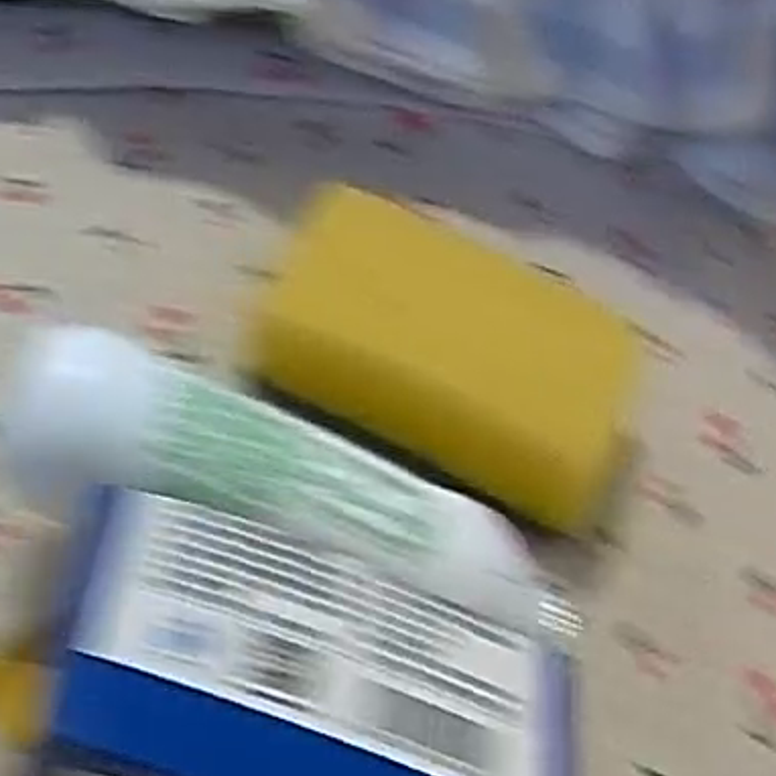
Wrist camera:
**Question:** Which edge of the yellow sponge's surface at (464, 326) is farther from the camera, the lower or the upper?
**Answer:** the upper edge

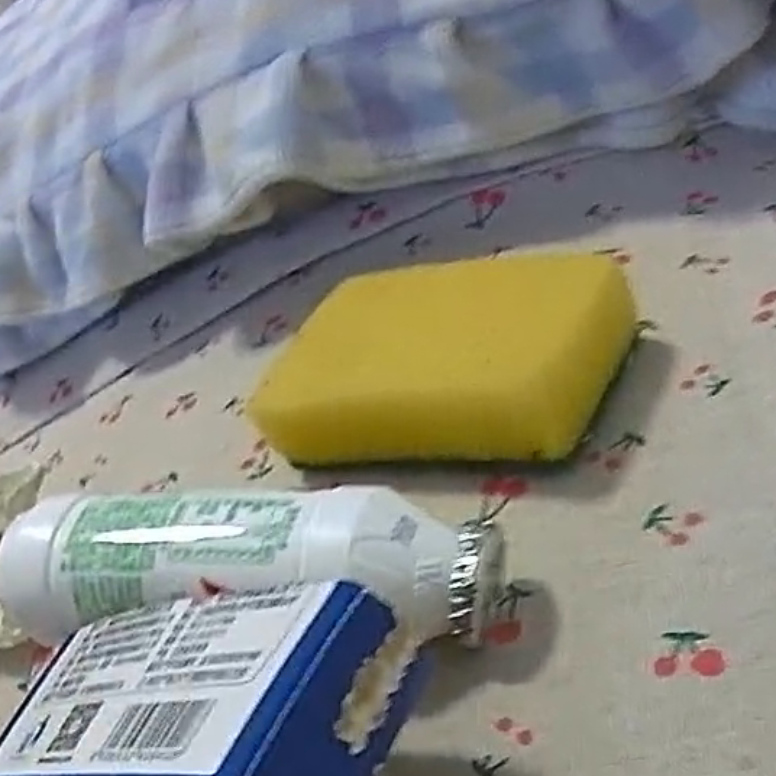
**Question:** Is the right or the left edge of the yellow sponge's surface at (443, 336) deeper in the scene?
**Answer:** the left edge

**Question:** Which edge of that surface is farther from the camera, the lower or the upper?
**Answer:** the upper edge

